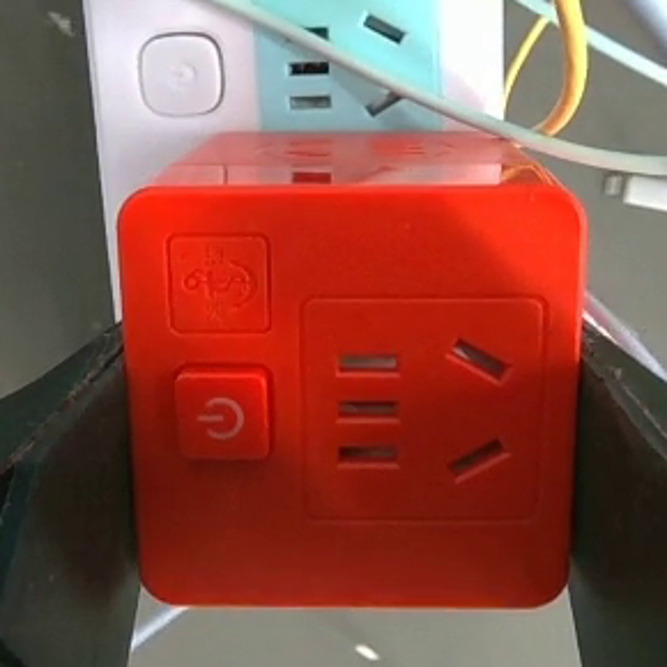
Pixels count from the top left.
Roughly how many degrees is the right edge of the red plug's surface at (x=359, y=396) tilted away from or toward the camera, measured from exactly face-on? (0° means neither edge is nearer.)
0 degrees
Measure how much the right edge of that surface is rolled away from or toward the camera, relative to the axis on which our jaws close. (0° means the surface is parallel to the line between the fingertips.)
0 degrees
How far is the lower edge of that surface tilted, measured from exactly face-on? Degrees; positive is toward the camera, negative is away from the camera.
-21
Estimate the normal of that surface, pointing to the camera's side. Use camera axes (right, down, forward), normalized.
x=-0.03, y=0.29, z=-0.96
